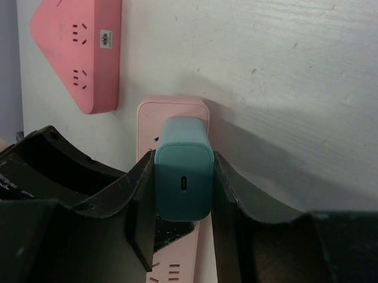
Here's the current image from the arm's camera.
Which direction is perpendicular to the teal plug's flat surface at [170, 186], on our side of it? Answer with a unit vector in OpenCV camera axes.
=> (-0.01, 0.28, -0.96)
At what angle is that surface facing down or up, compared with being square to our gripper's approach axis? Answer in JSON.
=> {"direction": "up", "degrees": 37}
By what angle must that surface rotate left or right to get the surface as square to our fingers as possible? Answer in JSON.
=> {"turn": "right", "degrees": 1}
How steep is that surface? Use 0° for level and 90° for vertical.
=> 45°
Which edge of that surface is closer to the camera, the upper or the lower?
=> the upper edge
